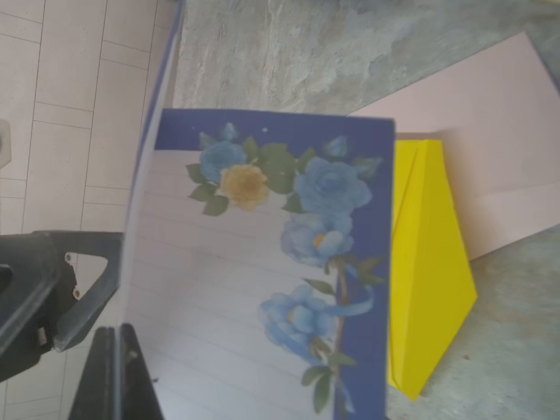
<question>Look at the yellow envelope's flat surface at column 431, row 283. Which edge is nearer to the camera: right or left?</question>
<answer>the right edge</answer>
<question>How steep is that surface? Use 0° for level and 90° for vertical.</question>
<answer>3°</answer>
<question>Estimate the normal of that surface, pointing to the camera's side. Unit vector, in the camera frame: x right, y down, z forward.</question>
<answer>[-0.60, 0.00, -0.80]</answer>
